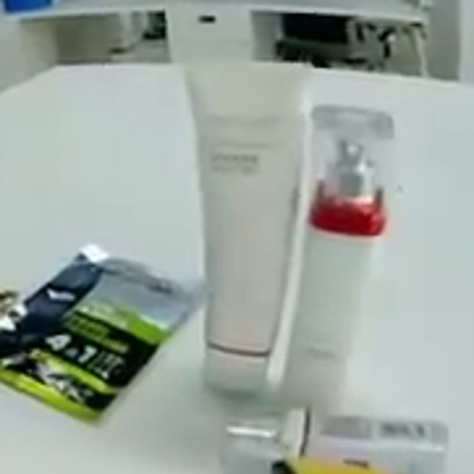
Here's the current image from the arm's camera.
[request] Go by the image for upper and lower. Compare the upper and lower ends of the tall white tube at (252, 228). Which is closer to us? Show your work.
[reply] Ends: lower (234, 392); upper (253, 63)
Axis, upper to lower (right, down, forward): (-0.04, 0.90, 0.44)
Result: Upper
